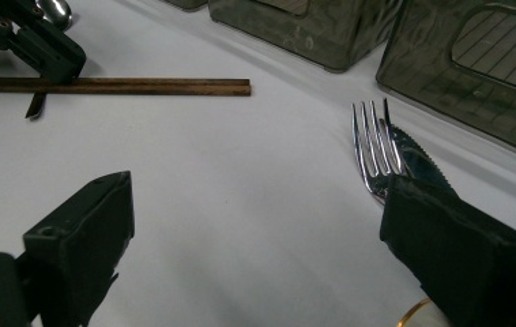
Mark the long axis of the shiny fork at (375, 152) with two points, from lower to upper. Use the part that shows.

(383, 203) and (367, 101)

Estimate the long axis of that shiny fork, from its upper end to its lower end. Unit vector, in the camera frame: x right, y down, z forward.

[-0.12, 0.78, -0.62]

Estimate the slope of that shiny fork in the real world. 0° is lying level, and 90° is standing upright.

0°.

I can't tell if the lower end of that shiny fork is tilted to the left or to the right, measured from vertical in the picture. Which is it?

Right.

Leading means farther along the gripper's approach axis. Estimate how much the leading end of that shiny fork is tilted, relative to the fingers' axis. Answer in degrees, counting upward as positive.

34

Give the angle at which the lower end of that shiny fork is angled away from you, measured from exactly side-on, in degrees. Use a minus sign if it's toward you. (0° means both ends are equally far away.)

-42

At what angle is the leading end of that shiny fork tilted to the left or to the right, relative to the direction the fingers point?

Right by 13°.

